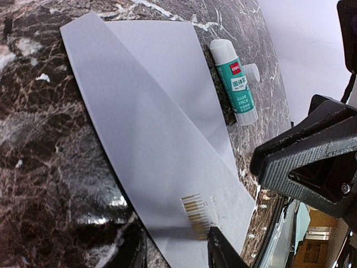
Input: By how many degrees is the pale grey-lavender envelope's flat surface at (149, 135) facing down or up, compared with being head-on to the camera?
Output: 5 deg up
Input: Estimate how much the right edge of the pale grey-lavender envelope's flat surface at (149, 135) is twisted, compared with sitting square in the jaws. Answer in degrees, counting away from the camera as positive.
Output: 46
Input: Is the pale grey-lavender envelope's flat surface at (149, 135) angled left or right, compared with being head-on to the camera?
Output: right
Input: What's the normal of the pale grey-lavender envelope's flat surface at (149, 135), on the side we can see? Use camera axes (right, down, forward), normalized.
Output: x=0.72, y=-0.07, z=-0.69
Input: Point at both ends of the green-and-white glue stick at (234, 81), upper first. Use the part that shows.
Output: (218, 38) and (248, 124)
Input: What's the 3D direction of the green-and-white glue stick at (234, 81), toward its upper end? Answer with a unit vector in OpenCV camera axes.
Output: x=-0.40, y=-0.83, z=-0.39
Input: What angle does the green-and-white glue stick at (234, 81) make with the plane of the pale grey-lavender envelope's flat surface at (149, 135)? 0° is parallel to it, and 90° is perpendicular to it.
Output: 2 deg
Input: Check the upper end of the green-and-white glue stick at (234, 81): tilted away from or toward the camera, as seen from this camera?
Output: toward
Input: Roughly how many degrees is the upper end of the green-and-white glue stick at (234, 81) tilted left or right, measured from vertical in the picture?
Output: 19 deg left
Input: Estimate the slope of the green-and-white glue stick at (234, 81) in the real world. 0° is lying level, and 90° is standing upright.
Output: 1 deg
